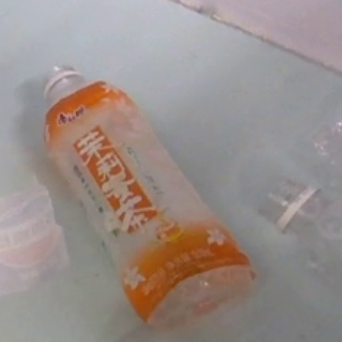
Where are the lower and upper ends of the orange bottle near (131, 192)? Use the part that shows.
(204, 314) and (59, 73)
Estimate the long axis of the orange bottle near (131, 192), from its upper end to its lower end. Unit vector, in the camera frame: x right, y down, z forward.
x=0.45, y=0.70, z=-0.55
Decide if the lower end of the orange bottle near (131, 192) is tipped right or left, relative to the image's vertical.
Right
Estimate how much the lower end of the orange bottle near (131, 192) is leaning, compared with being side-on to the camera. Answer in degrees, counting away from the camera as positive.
-35
